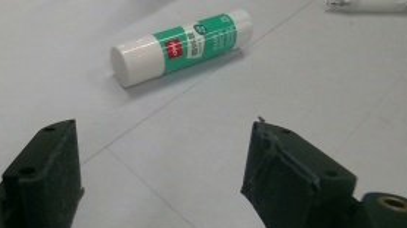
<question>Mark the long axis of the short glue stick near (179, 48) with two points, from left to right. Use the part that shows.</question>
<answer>(113, 69) and (251, 25)</answer>
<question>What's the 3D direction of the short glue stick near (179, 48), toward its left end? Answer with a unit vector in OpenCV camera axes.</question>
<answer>(-0.80, 0.31, -0.51)</answer>
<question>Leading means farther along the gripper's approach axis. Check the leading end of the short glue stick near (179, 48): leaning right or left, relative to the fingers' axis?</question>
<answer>Right.</answer>
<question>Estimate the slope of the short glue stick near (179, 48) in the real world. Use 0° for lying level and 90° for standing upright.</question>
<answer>0 deg.</answer>
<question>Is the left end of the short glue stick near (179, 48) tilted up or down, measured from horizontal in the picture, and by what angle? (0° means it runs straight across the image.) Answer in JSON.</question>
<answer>{"direction": "down", "degrees": 18}</answer>
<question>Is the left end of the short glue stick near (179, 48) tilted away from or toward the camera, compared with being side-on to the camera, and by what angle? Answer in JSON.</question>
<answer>{"direction": "toward", "degrees": 31}</answer>
